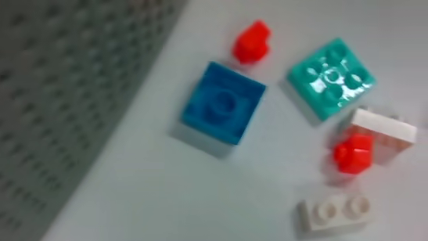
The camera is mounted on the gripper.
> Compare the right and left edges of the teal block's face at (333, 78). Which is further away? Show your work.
Normal (right, down, forward): (0.09, -0.32, -0.95)
Result: The right edge.
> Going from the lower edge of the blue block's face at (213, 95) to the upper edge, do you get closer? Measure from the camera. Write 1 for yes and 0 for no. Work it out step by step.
Normal (right, down, forward): (0.08, -0.37, -0.93)
Result: 0
